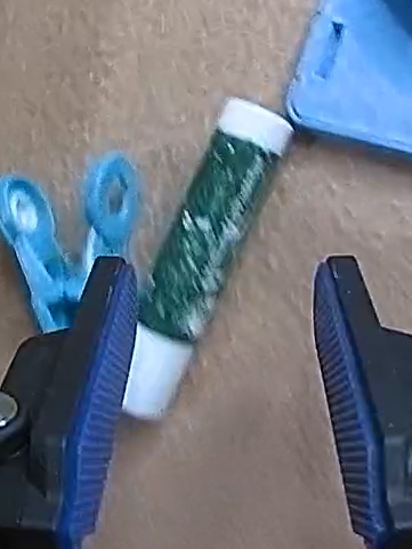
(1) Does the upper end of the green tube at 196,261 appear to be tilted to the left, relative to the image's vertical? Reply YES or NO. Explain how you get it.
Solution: Ends: upper 257,105; lower 135,416
Result: NO
